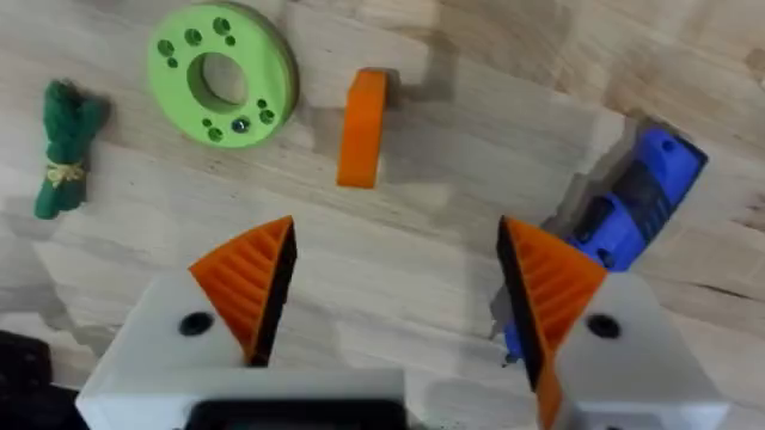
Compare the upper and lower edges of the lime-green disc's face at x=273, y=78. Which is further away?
The lower edge
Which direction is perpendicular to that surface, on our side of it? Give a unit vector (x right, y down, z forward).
(-0.05, 0.51, -0.86)
